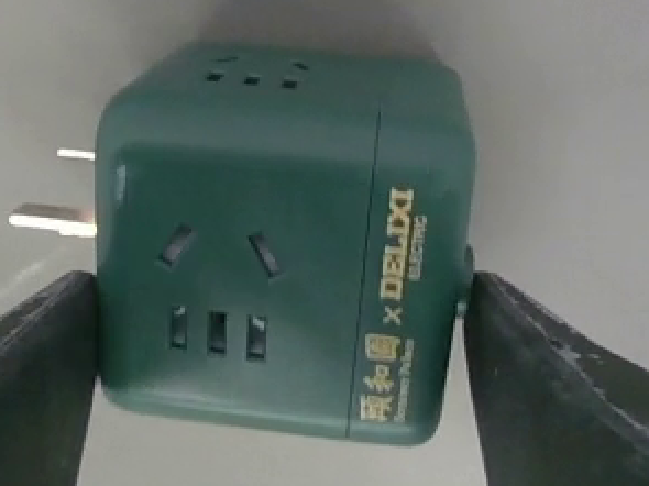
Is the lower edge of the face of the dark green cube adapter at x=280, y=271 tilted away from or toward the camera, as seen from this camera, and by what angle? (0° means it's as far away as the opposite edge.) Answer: 20° away
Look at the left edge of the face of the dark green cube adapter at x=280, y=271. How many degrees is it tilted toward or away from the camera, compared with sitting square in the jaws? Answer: 7° away
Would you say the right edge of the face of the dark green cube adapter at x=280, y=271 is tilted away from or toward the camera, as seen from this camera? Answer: Toward
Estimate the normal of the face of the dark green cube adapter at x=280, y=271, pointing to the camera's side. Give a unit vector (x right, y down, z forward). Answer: [-0.09, 0.31, -0.95]
